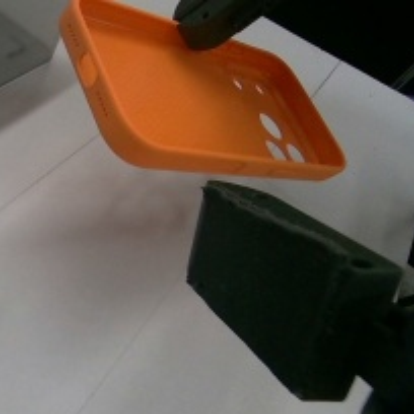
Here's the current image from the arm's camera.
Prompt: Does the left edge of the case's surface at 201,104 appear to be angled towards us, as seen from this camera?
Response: yes

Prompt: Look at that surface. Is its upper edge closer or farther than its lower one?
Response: farther

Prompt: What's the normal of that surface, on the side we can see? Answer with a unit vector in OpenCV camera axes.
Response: (0.74, -0.45, -0.50)

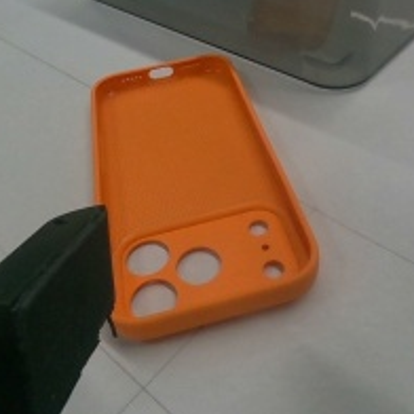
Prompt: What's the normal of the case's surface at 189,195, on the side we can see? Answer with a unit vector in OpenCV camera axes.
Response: (-0.14, -0.65, -0.75)

